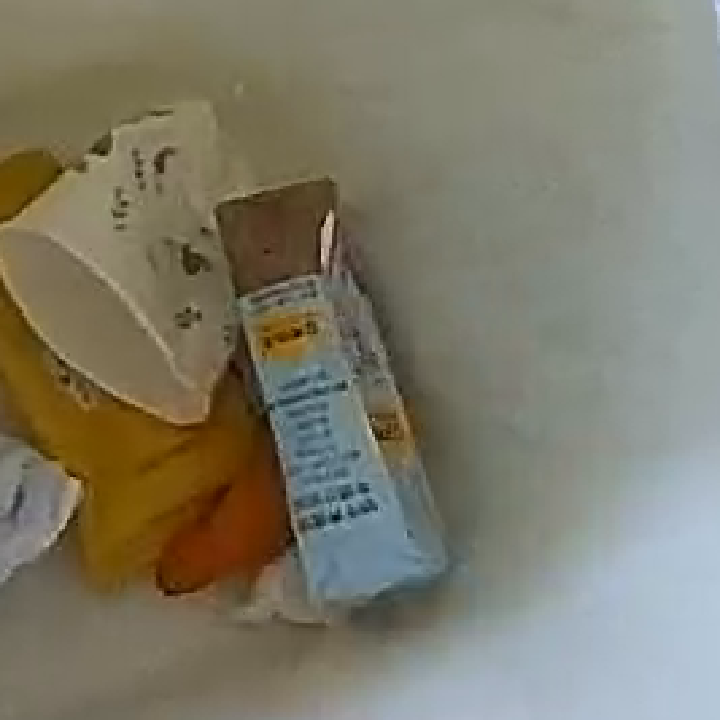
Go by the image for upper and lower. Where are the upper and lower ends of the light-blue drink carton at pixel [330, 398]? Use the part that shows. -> [274, 186] and [386, 607]
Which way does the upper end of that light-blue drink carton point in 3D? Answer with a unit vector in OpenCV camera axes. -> (-0.26, -0.96, 0.12)
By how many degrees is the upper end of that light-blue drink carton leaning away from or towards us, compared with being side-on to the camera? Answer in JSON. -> {"direction": "away", "degrees": 6}
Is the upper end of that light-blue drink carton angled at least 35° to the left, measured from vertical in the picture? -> Nope.
